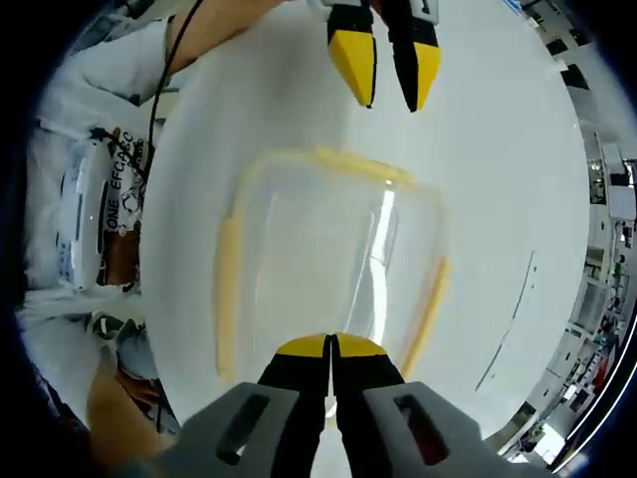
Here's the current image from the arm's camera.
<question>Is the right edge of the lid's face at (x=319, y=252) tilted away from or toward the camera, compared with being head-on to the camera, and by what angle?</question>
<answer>away by 5 degrees</answer>
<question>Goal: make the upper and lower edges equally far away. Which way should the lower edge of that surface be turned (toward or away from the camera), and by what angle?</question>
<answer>turn it toward the camera by 10 degrees</answer>
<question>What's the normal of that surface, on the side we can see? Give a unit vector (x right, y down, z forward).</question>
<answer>x=0.07, y=0.11, z=-0.99</answer>
